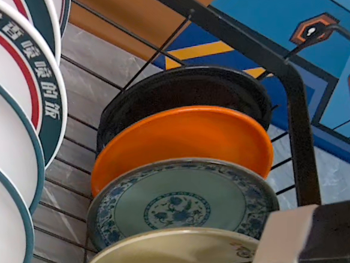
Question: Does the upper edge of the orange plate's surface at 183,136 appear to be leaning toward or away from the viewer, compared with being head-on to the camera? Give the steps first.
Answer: Normal (right, down, forward): (0.17, 0.60, -0.78)
Result: Toward

